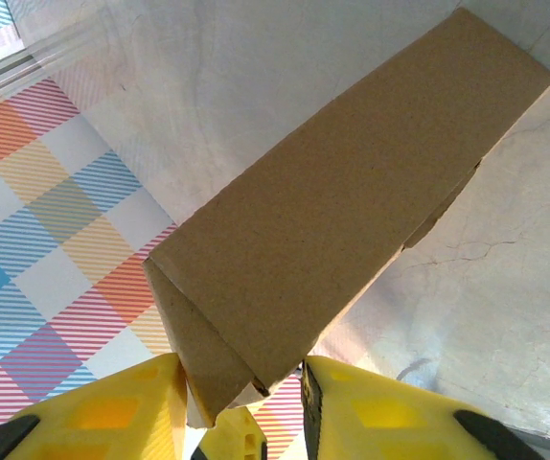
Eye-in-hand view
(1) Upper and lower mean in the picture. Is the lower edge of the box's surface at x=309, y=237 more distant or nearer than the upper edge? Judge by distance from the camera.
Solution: Nearer.
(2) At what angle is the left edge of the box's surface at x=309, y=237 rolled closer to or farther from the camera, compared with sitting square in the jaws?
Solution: Closer by 1°.
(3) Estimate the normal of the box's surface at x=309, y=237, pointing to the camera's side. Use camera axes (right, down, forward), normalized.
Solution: x=0.09, y=-0.39, z=-0.92
